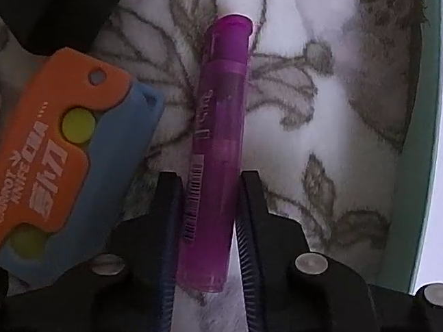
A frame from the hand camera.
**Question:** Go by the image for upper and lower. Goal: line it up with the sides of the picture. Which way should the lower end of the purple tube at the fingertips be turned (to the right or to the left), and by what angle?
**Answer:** turn it right by 6 degrees

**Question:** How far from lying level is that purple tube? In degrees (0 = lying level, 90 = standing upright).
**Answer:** 1 degree

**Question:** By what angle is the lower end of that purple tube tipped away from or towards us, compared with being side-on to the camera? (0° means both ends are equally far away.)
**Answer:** towards by 7 degrees

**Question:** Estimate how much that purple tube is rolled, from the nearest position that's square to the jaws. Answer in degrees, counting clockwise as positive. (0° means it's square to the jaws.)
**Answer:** 7

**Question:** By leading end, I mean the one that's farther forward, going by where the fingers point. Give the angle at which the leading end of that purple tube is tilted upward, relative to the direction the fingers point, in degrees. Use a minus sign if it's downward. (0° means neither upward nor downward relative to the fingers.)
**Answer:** 58

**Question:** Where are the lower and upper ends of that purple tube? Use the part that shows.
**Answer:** 200,291 and 229,14

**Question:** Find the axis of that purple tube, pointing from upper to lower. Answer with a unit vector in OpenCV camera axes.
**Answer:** (-0.10, 0.99, -0.09)

